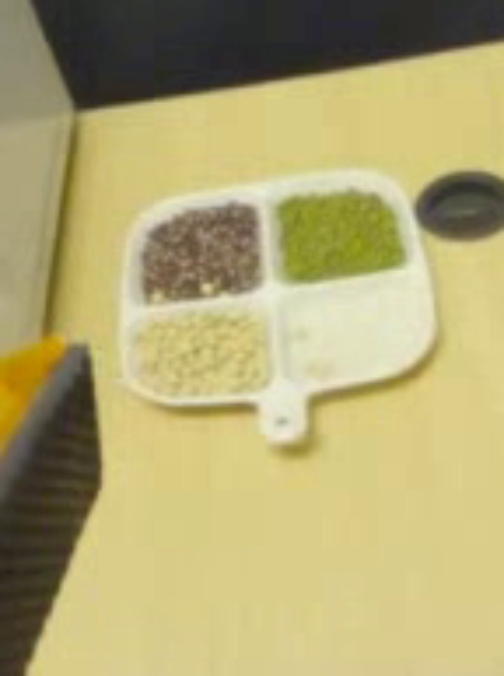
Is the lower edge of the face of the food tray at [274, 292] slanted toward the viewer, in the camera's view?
Yes

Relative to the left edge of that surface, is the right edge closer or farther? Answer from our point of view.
Closer

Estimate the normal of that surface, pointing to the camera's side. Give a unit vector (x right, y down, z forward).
(-0.22, -0.58, -0.79)

